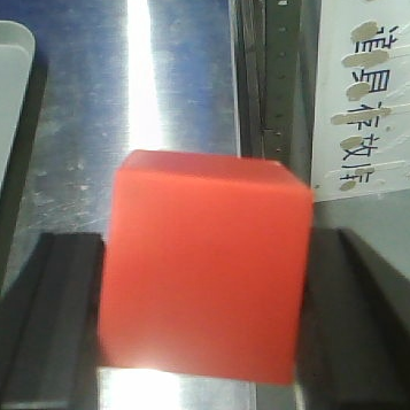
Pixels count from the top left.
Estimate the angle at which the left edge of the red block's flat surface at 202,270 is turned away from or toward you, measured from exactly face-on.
0 degrees
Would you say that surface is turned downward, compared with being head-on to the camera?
yes
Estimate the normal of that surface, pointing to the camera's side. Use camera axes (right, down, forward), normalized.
[0.01, 0.22, -0.98]
